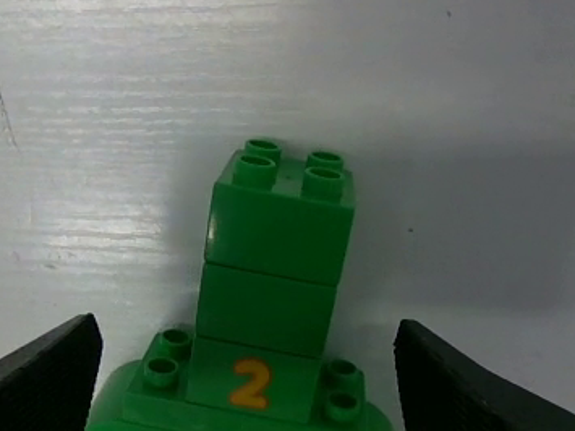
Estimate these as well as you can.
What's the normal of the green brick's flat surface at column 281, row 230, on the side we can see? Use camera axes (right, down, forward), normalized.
(-0.07, 0.28, -0.96)
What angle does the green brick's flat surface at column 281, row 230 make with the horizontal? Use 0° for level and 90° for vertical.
2 degrees
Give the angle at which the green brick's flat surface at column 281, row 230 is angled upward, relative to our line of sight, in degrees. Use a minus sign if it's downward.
-17
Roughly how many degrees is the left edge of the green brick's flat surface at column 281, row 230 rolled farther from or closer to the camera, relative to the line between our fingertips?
farther by 5 degrees
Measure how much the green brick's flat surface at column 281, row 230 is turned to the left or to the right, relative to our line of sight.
left by 5 degrees
